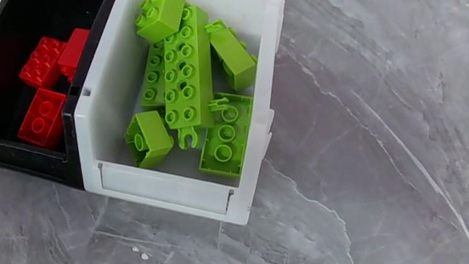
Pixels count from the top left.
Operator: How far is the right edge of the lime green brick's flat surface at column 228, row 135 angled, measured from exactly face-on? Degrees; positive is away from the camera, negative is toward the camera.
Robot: -3
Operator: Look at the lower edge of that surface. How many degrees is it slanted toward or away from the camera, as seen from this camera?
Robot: 17° toward the camera
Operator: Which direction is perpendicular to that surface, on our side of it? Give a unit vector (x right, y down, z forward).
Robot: [-0.03, -0.30, -0.95]
